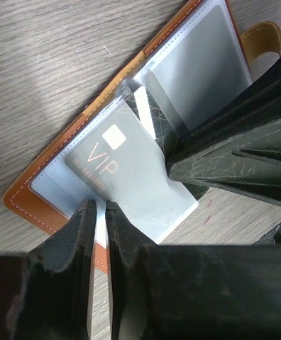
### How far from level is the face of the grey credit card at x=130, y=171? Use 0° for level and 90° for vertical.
7°

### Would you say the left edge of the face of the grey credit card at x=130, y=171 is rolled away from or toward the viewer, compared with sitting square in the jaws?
Toward the viewer

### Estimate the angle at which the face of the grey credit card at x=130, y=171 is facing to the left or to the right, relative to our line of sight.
To the right by 29°

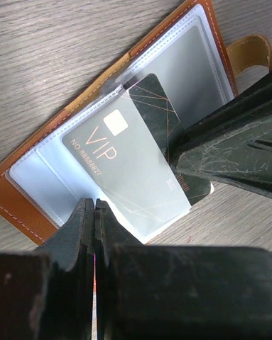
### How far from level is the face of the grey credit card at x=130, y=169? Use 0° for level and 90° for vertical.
16°

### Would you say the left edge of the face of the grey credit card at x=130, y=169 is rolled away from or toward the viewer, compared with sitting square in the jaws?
Toward the viewer

